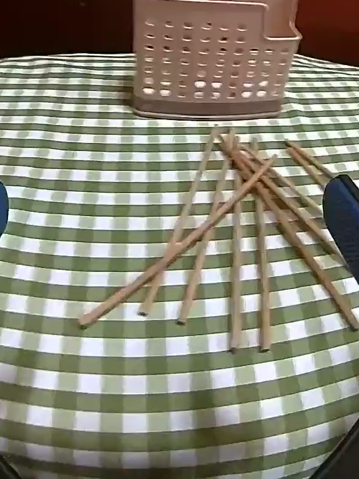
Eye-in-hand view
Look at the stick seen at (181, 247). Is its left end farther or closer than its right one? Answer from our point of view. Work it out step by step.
Ends: left (81, 325); right (275, 159)
Axis, right to left (right, down, forward): x=-0.68, y=0.59, z=-0.44
Result: closer

